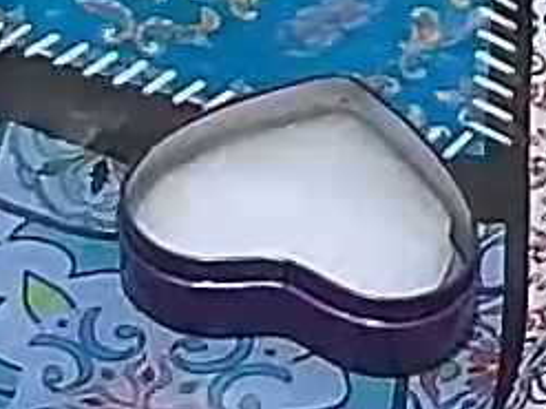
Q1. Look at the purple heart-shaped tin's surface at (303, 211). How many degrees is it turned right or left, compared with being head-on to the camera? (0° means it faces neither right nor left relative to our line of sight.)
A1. Right by 1 degree.

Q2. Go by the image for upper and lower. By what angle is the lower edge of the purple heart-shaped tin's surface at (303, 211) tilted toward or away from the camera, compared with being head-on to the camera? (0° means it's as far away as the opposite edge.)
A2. Toward by 47 degrees.

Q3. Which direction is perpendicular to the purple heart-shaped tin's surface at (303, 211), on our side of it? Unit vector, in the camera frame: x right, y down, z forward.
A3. [0.00, -0.73, -0.68]

